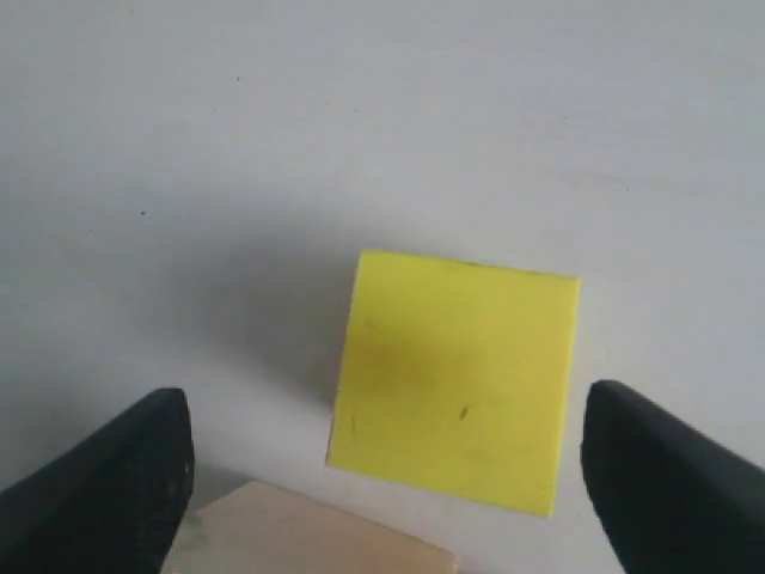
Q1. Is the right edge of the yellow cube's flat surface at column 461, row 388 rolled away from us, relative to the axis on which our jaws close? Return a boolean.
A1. false

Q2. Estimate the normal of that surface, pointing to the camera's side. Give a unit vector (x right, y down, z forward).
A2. [-0.24, -0.10, -0.97]

